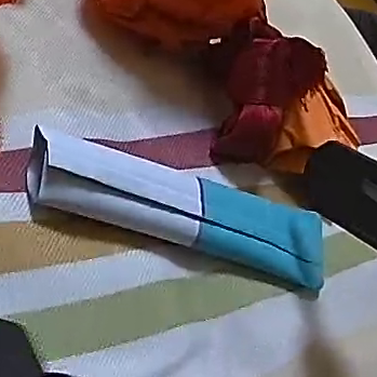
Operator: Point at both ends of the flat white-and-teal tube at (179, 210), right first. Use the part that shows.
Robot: (331, 259) and (24, 160)
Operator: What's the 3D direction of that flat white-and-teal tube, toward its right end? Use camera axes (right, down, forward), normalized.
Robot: (0.81, 0.27, 0.52)
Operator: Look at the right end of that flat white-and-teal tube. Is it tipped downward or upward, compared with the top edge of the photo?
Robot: down
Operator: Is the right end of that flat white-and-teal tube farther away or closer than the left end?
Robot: farther away
